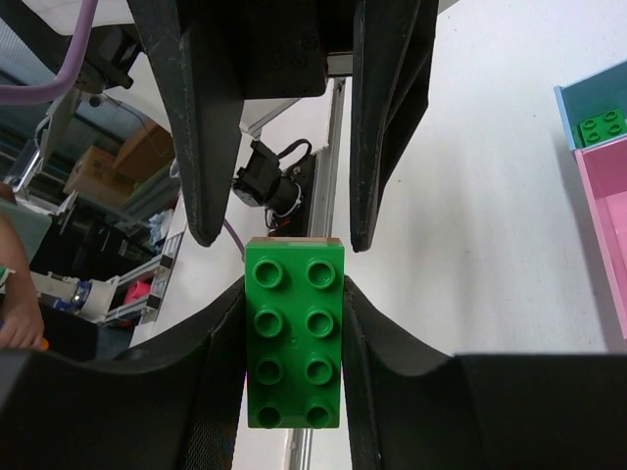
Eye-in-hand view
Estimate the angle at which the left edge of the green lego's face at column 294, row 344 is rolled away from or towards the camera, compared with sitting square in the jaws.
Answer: 0°
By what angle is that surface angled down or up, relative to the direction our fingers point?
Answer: up by 43°
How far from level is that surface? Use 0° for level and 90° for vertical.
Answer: 57°
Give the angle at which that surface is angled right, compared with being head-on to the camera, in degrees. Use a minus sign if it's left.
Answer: -3
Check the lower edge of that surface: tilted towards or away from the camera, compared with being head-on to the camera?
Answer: away
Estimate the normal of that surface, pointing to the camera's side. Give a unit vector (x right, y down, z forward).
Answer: (-0.01, 0.12, -0.99)
